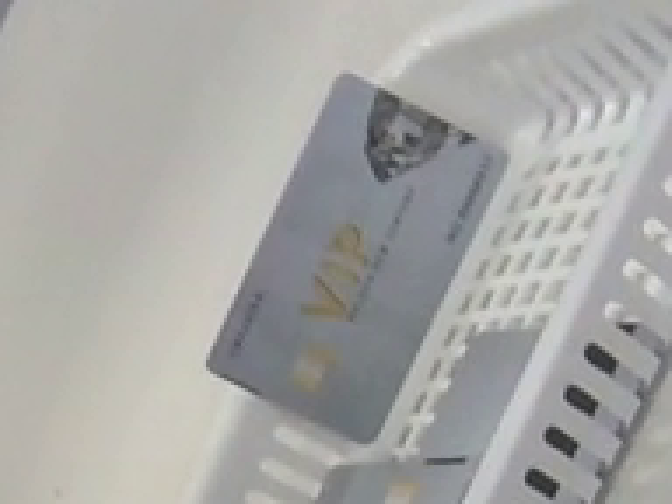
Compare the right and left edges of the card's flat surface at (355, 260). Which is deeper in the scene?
The right edge.
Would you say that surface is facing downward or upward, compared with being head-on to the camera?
Upward.
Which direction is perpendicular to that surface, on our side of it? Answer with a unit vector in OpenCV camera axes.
(0.45, -0.17, -0.87)
